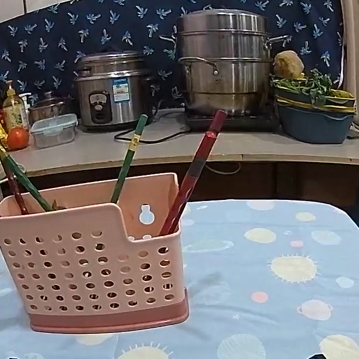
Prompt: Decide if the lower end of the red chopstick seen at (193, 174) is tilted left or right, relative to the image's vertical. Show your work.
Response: Ends: lower (164, 237); upper (222, 110)
Result: left

